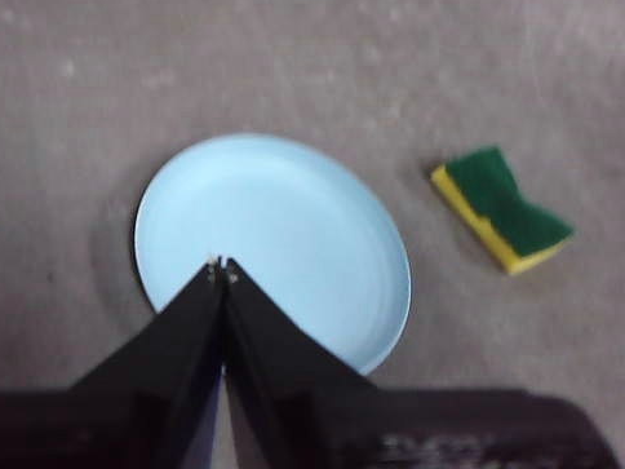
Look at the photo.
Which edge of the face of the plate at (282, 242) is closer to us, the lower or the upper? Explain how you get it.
Normal (right, down, forward): [0.36, -0.50, -0.79]
Result: Lower.

